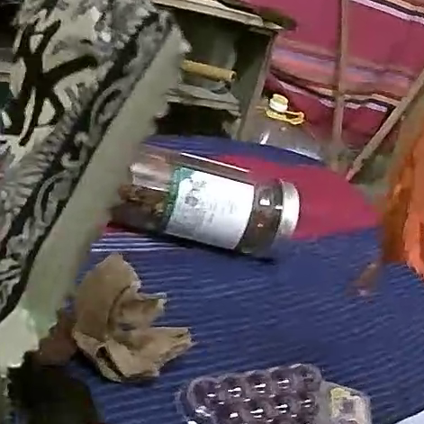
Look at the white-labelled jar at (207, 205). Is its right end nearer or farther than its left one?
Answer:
Farther.
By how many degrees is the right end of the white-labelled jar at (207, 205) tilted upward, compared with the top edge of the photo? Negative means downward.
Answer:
-14
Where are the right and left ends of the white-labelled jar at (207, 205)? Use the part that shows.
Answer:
(297, 227) and (116, 184)
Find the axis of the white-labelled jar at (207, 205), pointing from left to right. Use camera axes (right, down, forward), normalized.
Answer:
x=0.95, y=0.22, z=0.22
